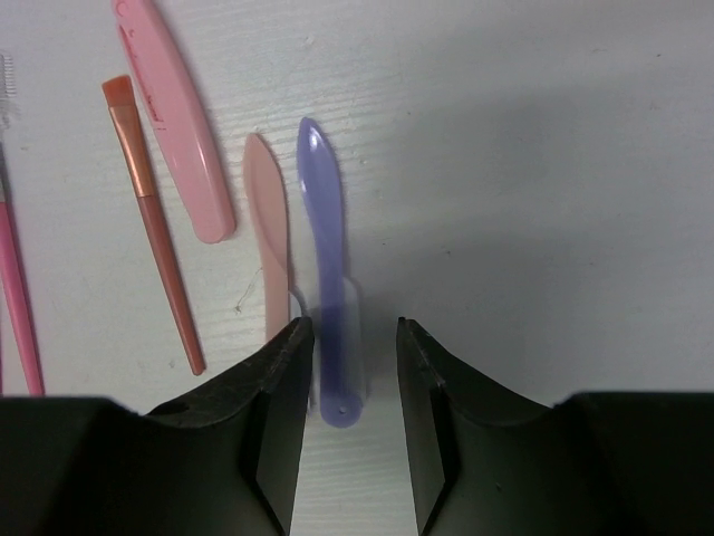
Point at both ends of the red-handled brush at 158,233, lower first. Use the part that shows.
200,374 and 113,77

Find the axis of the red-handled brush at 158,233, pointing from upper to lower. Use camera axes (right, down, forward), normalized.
x=0.18, y=0.95, z=0.24

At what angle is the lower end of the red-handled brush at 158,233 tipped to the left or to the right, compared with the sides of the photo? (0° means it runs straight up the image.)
16° right

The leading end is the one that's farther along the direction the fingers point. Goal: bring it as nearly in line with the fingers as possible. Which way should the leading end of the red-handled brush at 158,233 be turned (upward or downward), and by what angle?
turn it 55° down

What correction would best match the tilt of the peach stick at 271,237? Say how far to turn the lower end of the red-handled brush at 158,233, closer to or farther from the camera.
turn it 3° farther from the camera

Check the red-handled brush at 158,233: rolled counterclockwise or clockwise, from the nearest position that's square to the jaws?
CCW

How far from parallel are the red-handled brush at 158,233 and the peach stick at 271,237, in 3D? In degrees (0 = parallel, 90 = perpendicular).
7°

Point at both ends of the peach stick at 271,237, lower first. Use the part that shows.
284,337 and 259,133

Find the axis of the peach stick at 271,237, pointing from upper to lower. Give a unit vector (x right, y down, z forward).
x=0.07, y=0.96, z=0.25

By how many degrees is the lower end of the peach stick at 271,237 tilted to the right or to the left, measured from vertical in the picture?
7° right

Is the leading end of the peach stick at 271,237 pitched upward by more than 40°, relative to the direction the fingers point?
yes

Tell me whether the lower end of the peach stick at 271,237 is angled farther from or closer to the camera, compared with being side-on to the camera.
farther

